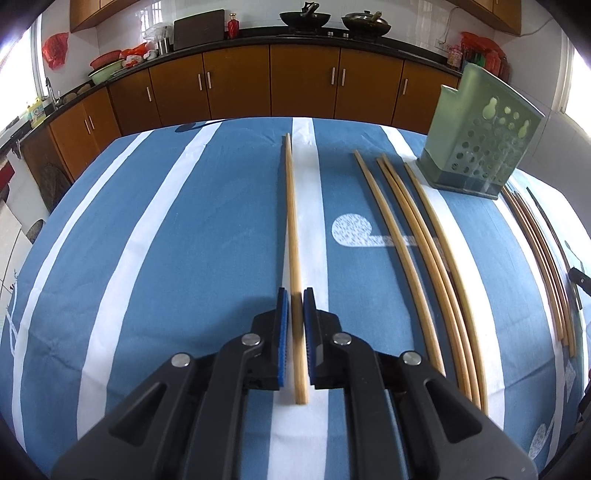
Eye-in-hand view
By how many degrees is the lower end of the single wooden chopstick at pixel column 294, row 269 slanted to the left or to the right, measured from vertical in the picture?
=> 3° right.
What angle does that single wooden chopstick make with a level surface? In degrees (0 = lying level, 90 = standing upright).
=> 1°.
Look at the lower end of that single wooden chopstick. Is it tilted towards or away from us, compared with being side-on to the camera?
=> Towards.
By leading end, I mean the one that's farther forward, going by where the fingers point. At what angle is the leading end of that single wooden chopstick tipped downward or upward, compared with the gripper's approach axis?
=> 36° up.
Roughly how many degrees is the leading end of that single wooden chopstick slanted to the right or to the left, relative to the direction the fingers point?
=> 3° left.
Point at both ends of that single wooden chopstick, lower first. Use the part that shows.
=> column 302, row 404 and column 287, row 133
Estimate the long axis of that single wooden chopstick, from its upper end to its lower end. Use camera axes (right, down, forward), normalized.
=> [0.05, 0.77, -0.63]
